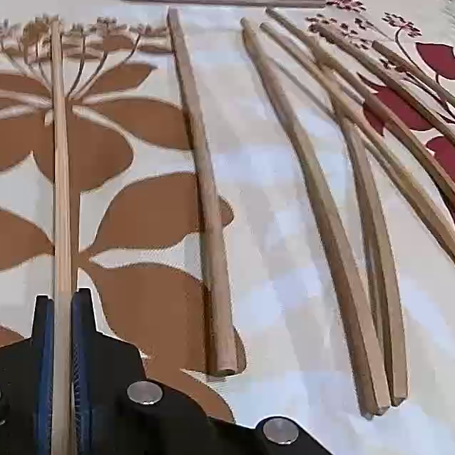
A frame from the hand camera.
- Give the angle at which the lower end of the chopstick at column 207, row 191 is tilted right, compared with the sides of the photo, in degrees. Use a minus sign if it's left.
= 8
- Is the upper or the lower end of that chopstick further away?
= Upper
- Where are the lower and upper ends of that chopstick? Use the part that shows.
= column 225, row 376 and column 170, row 8
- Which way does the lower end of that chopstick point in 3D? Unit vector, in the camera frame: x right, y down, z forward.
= [0.13, 0.78, -0.61]
